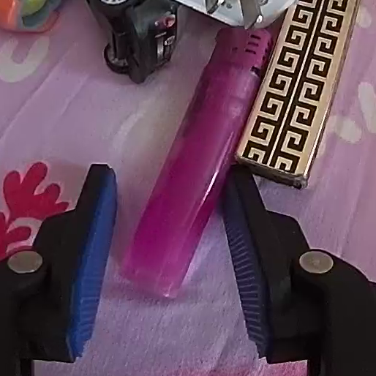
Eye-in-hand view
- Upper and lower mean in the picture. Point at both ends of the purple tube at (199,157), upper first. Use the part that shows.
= (251,24) and (144,288)
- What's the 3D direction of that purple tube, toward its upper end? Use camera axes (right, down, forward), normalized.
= x=0.37, y=-0.92, z=0.09
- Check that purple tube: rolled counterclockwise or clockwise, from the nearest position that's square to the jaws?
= Clockwise
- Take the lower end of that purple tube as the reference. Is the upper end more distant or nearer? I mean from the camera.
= More distant
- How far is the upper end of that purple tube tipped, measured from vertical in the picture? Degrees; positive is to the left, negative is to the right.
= -22
